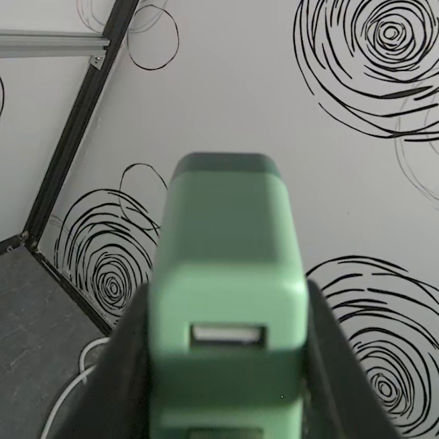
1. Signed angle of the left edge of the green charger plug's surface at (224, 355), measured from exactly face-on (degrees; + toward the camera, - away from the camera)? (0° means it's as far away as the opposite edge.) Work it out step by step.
Normal (right, down, forward): [-0.04, 0.48, -0.88]
Result: -2
